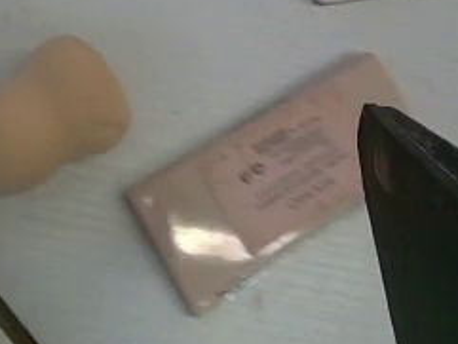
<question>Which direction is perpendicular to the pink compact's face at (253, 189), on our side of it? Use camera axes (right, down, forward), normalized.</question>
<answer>x=0.29, y=-0.12, z=-0.95</answer>
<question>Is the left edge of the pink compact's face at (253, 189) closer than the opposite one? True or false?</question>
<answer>true</answer>
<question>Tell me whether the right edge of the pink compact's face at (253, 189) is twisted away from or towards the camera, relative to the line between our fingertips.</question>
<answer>away from the camera</answer>
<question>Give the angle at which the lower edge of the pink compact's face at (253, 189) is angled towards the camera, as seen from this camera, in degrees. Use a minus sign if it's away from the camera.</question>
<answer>6</answer>
